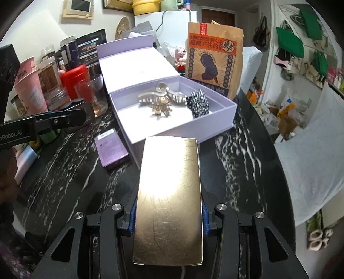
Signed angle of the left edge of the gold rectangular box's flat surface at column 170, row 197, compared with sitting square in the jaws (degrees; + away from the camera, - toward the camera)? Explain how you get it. Normal (right, down, forward): x=0.01, y=-0.60, z=-0.80
Line between the fingertips: x=1.00, y=0.00, z=0.02
Result: 0
